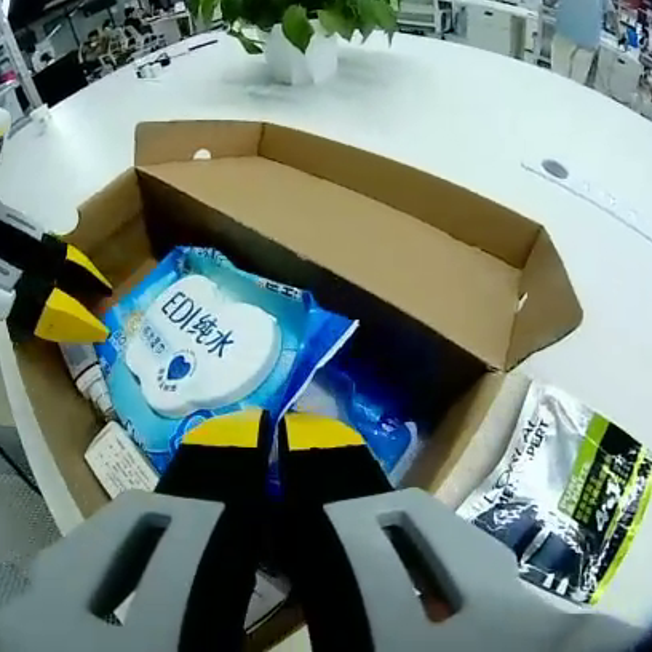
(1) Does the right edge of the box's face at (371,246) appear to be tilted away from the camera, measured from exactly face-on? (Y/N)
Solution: Y
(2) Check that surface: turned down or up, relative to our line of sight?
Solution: Up
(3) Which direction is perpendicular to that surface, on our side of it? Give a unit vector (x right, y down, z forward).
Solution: (0.24, -0.77, -0.59)
